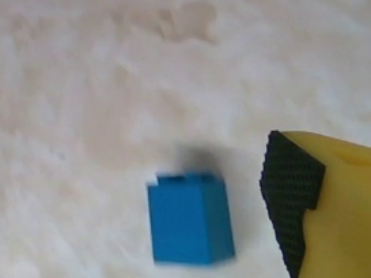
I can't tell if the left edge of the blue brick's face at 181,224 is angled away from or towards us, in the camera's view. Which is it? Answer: away
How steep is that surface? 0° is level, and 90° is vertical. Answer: 1°
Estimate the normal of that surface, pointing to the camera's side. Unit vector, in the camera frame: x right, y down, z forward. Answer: x=-0.45, y=-0.03, z=-0.89
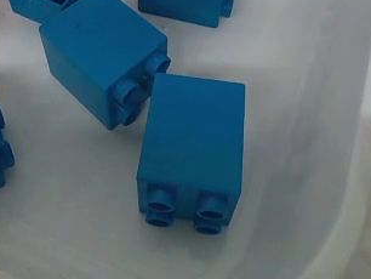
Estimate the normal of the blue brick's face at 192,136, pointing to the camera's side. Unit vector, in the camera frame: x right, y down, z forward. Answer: x=0.03, y=-0.39, z=-0.92
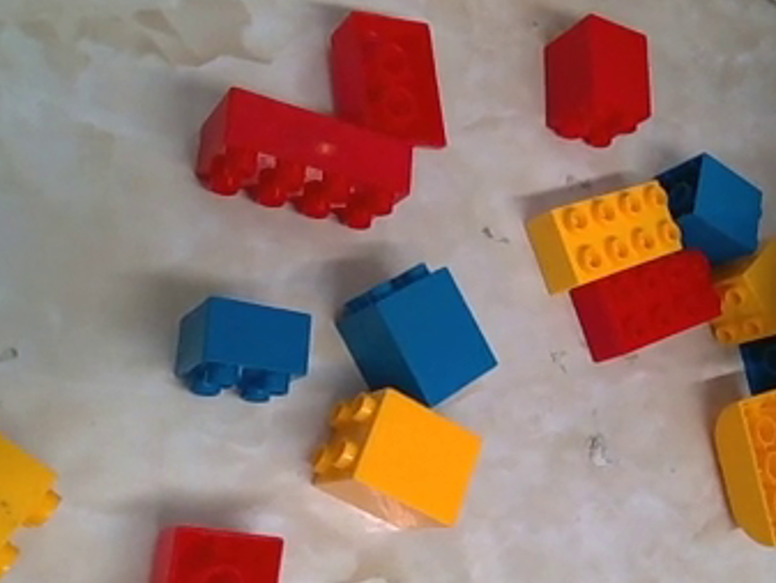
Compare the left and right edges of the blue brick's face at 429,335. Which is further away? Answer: right
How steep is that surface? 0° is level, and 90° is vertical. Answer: 0°
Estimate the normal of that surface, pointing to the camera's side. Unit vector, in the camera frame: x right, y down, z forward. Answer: x=0.46, y=-0.24, z=-0.86
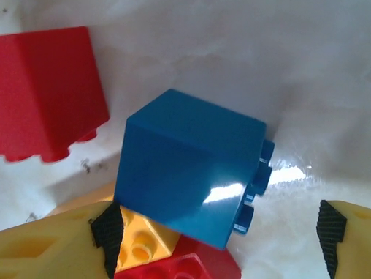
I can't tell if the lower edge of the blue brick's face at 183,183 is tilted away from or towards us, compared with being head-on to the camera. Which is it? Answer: away
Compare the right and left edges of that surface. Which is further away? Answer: left
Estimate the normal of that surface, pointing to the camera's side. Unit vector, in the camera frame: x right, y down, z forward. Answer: x=-0.26, y=0.36, z=-0.89
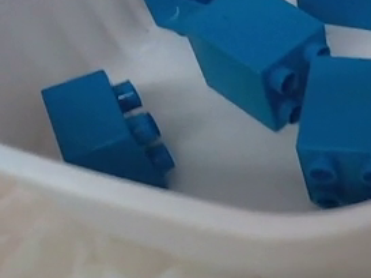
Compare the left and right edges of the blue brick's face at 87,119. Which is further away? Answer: left
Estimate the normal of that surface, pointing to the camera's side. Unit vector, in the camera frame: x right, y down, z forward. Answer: x=-0.27, y=-0.59, z=-0.76
